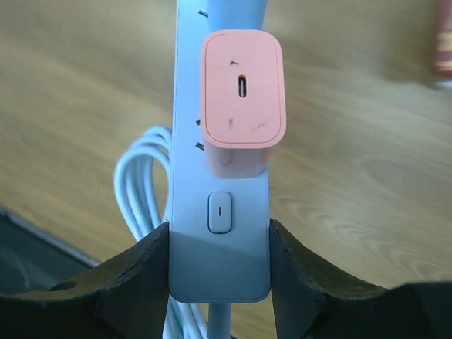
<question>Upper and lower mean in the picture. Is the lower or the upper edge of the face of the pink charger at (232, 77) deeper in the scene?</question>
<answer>The upper edge.</answer>
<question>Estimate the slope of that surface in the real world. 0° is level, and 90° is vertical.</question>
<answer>34 deg.</answer>
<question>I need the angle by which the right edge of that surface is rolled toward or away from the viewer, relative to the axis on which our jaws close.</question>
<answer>1 deg away from the viewer.</answer>
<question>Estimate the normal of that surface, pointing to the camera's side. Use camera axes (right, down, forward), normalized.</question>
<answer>(-0.02, -0.31, -0.95)</answer>
